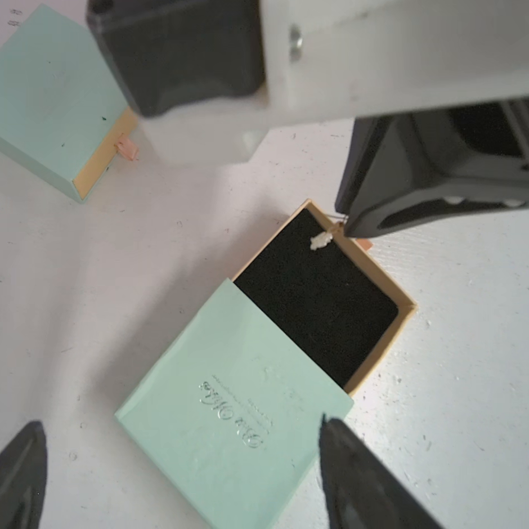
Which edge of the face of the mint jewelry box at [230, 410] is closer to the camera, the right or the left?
the left edge
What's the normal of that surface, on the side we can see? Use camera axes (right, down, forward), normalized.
[0.33, -0.17, -0.93]
